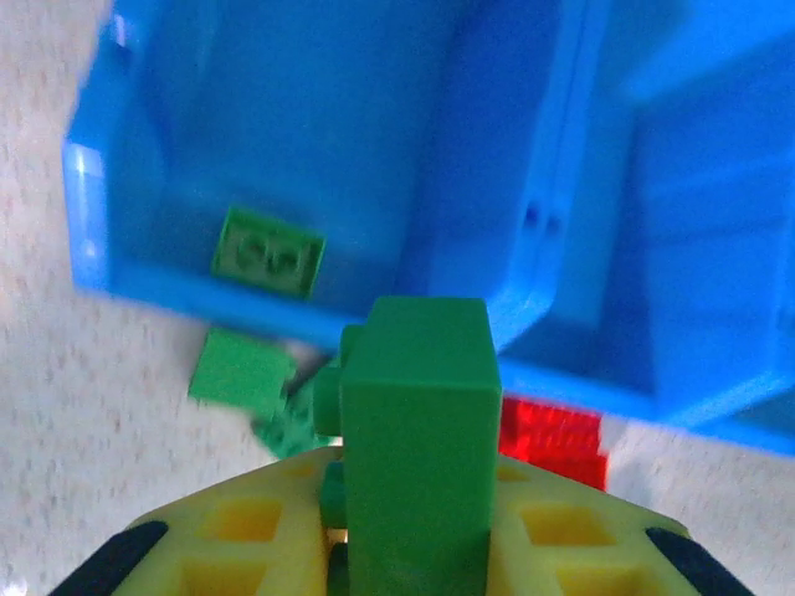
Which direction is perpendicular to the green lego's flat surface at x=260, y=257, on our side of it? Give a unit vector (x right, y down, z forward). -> [0.25, 0.12, -0.96]
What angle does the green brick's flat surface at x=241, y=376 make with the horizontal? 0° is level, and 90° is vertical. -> 0 degrees
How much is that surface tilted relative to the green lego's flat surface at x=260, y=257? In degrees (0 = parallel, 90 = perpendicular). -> 10 degrees
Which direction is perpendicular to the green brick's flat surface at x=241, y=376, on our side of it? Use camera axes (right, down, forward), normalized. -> [0.36, -0.01, -0.93]
